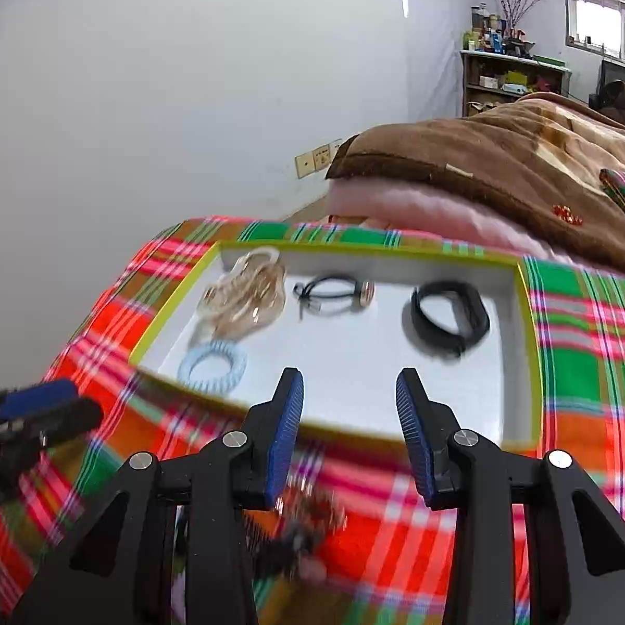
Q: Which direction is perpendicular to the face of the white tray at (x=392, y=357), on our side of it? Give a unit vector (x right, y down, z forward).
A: [-0.19, -0.66, -0.73]
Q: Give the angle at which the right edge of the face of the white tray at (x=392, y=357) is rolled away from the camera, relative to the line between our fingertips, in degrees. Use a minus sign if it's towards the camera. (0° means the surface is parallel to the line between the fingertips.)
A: -7
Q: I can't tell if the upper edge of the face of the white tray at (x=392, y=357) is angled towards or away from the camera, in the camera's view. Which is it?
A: Away from the camera.
